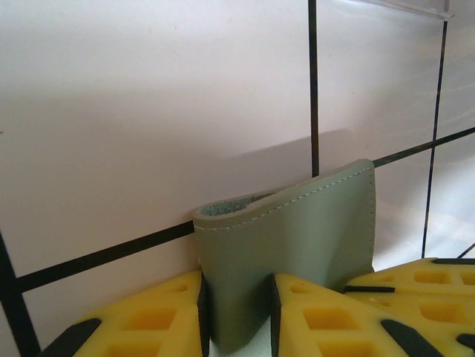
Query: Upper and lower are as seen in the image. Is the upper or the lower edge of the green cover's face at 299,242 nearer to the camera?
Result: the upper edge
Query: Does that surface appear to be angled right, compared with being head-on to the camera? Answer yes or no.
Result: yes
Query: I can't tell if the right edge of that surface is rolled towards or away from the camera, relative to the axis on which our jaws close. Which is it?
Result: away
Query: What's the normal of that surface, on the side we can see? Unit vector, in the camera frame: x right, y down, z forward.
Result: [0.54, 0.19, -0.82]
